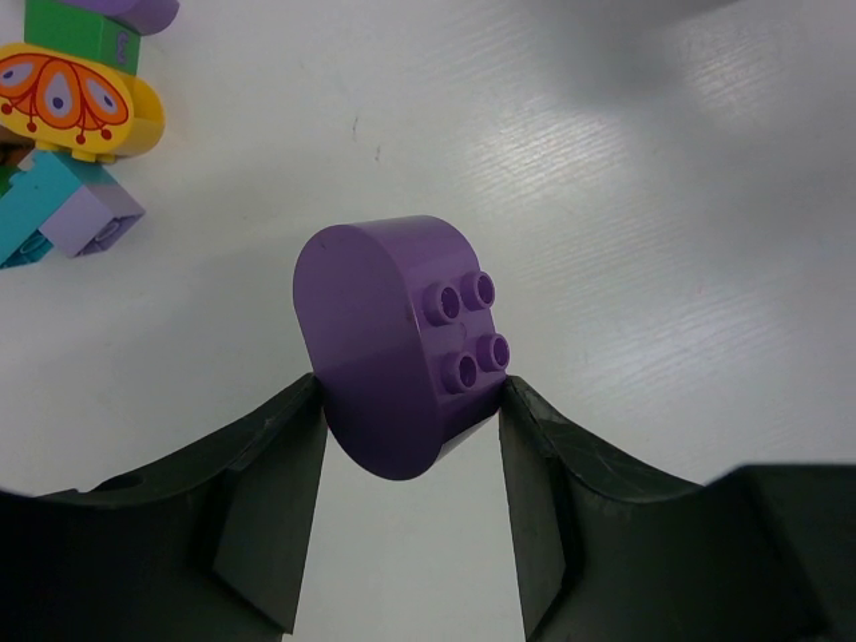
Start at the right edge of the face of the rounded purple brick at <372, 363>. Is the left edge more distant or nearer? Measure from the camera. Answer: more distant
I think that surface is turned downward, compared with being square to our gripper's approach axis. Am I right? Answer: no
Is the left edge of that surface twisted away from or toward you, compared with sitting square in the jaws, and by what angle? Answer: 32 deg away from me
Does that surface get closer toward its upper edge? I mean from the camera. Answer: yes
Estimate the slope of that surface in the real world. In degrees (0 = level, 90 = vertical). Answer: 34 deg
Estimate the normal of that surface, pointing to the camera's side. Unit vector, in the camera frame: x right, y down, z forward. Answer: x=-0.54, y=0.27, z=-0.80
